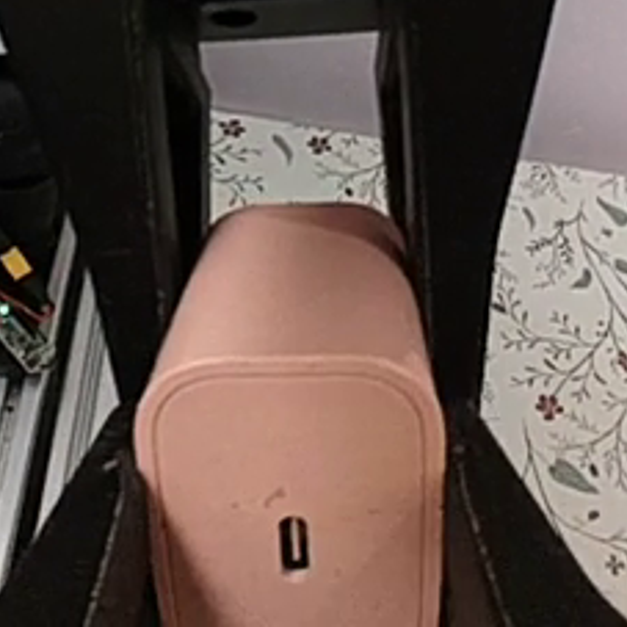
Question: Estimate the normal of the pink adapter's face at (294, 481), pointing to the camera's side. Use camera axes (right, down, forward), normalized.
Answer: [0.01, 0.38, -0.92]

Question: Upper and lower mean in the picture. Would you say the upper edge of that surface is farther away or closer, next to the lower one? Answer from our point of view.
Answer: Closer.

